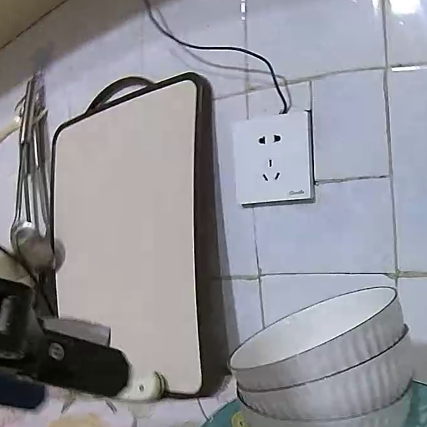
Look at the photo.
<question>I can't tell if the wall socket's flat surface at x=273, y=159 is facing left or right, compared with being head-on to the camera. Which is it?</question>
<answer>Left.</answer>
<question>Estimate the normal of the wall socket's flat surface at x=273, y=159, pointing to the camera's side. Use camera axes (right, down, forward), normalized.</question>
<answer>(-0.57, 0.07, -0.82)</answer>
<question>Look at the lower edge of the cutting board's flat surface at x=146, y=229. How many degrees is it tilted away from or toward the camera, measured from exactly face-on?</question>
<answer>Toward the camera by 1°.</answer>
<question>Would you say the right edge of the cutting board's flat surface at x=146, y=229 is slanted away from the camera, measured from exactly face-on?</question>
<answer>No.</answer>
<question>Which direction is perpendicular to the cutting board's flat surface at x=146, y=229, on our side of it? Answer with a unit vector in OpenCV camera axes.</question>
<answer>(-0.59, -0.06, -0.80)</answer>
